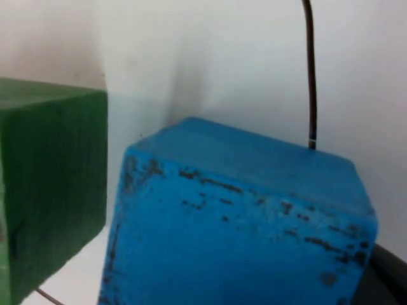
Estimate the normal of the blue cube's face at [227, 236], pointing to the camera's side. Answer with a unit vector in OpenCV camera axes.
[-0.19, 0.24, -0.95]
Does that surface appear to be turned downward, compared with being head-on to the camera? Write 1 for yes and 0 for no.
1
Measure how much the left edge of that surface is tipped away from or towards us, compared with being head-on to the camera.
Away by 8 degrees
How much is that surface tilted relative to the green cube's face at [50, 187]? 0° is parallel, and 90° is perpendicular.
89 degrees
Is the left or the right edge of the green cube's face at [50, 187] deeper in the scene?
Right
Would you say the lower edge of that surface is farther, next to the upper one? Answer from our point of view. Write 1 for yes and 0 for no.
1
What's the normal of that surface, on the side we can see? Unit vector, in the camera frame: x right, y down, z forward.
[0.97, 0.13, -0.18]
